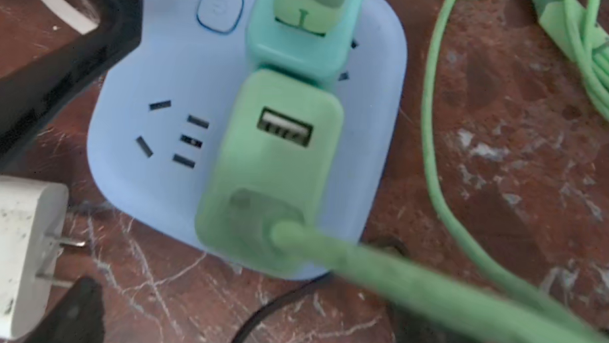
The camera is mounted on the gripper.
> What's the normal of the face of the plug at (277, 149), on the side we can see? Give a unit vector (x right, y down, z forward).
[0.08, 0.00, -1.00]
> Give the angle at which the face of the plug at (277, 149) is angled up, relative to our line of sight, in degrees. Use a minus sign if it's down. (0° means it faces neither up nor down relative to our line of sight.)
2
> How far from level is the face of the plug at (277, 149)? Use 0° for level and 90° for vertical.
0 deg.
